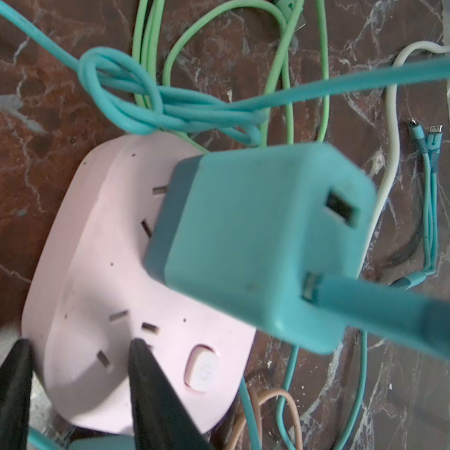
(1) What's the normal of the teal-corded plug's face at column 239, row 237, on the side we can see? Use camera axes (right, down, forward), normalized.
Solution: [-0.58, -0.31, -0.75]
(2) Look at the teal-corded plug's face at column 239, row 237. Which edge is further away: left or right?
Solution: left
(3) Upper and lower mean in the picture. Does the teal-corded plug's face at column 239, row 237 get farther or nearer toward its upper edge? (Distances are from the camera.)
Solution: farther
